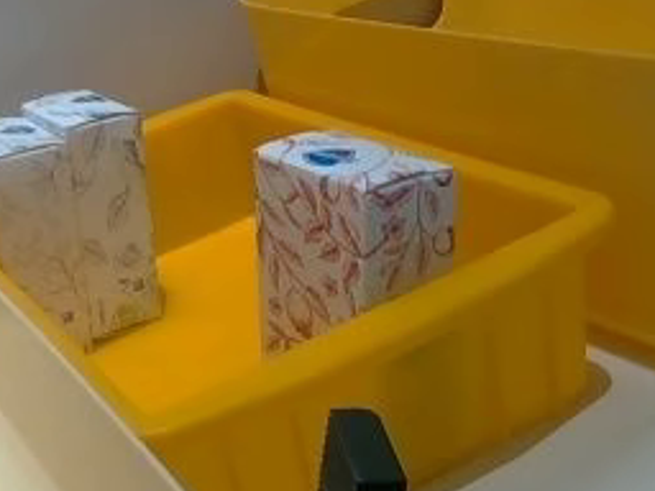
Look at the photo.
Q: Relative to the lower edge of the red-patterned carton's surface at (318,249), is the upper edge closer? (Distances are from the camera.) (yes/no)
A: Yes.
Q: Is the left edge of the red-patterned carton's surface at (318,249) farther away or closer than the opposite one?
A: Farther away.
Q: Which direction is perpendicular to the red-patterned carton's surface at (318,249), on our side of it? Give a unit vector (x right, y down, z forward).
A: [-0.79, 0.28, -0.55]
